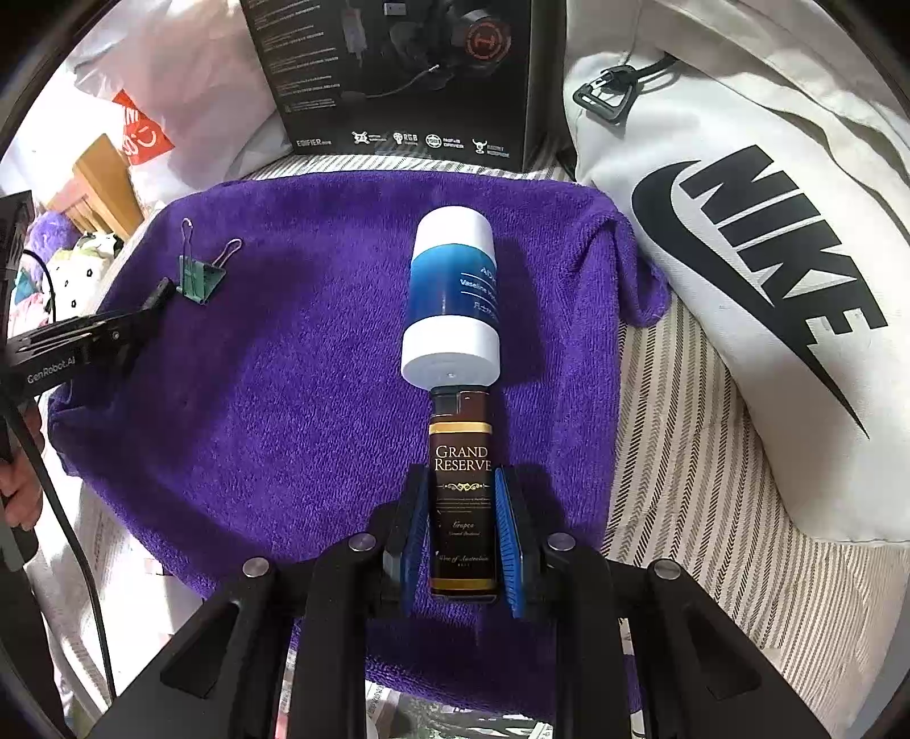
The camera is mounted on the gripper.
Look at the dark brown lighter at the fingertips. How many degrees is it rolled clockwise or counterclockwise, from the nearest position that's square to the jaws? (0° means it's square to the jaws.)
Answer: 3 degrees CCW
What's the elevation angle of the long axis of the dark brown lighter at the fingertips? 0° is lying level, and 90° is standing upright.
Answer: 2 degrees
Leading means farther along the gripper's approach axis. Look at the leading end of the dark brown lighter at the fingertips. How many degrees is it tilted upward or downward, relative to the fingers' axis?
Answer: 54 degrees up
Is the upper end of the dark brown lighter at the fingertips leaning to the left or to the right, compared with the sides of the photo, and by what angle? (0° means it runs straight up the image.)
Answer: 2 degrees left
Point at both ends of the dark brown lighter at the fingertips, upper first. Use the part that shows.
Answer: 456,386 and 465,602
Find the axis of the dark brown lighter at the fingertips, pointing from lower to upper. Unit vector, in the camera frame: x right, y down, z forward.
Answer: [-0.03, -0.91, 0.40]
